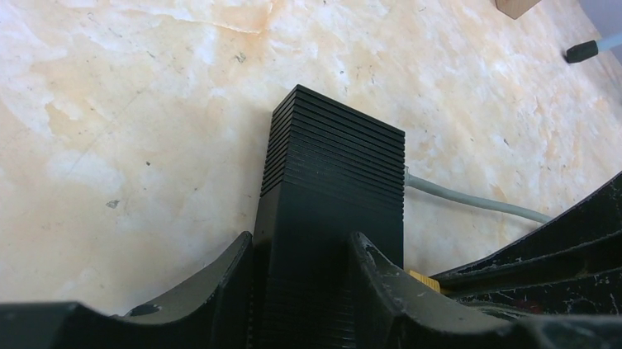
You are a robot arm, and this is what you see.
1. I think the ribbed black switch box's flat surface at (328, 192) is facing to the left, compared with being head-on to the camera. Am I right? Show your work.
Normal (right, down, forward): [0.48, -0.32, -0.82]
Result: No.
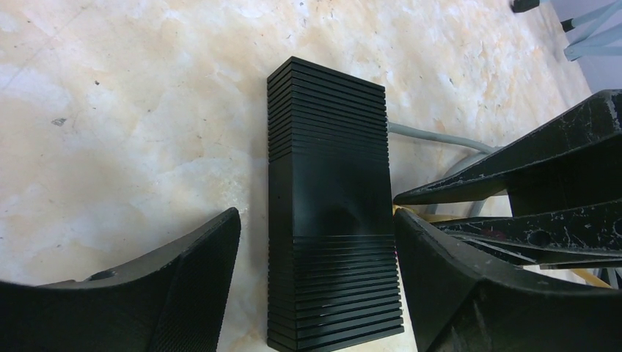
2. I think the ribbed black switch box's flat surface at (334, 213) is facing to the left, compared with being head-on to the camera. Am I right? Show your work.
Normal (right, down, forward): [0.50, -0.18, -0.85]
Result: No.
